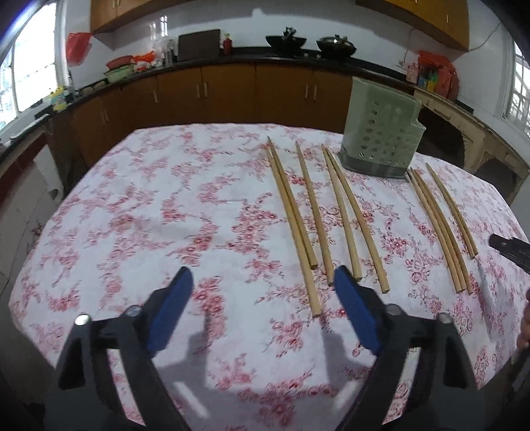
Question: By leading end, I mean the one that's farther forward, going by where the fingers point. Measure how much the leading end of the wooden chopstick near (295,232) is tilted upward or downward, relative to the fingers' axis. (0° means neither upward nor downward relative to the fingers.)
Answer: upward by 30 deg

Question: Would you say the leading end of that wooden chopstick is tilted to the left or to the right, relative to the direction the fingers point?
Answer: to the left

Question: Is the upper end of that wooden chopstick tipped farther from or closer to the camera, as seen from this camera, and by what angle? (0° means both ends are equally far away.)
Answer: farther from the camera by 46 deg

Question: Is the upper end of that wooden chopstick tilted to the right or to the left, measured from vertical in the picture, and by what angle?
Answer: to the left by 17 deg

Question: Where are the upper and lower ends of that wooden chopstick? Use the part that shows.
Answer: (268,149) and (319,315)

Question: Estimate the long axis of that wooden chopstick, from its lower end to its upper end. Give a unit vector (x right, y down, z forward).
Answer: x=-0.14, y=-0.70, z=0.70

